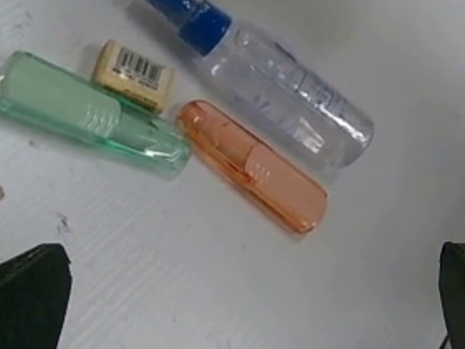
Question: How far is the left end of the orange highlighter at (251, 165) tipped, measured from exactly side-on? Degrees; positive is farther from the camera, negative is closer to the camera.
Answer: -13

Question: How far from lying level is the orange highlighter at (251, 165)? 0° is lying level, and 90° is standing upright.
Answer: 1°

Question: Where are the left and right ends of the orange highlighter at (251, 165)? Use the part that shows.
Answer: (183, 107) and (319, 222)

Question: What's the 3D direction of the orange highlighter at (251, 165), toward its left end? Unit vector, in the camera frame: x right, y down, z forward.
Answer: (-0.75, -0.62, -0.21)

